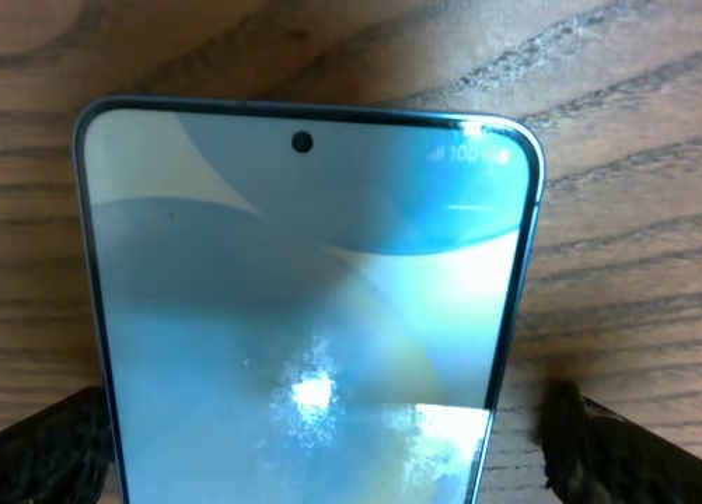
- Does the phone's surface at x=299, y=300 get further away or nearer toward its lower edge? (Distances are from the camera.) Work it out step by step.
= Normal (right, down, forward): (0.00, 0.32, -0.95)
Result: Further away
